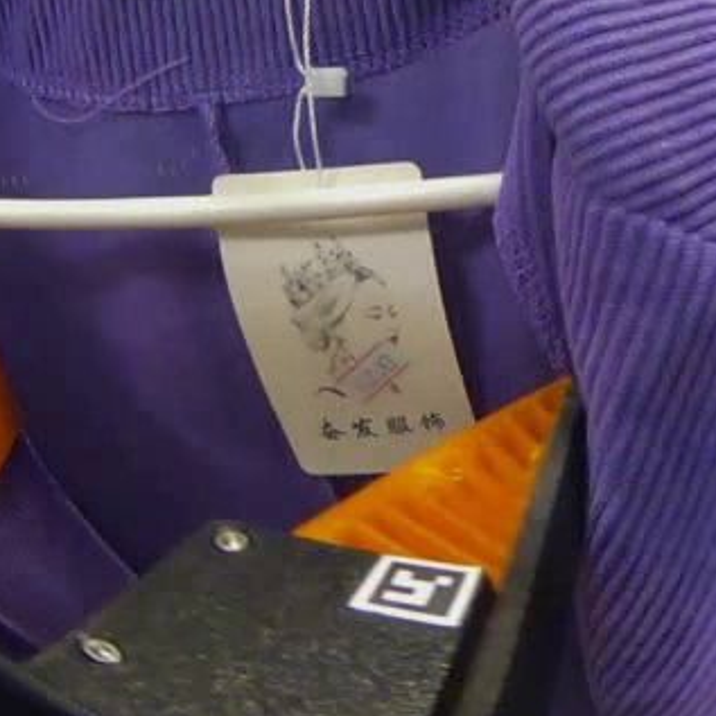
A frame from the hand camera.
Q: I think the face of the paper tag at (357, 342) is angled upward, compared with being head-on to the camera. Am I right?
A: No.
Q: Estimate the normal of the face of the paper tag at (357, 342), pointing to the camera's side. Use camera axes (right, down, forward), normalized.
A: [-0.12, 0.44, -0.89]
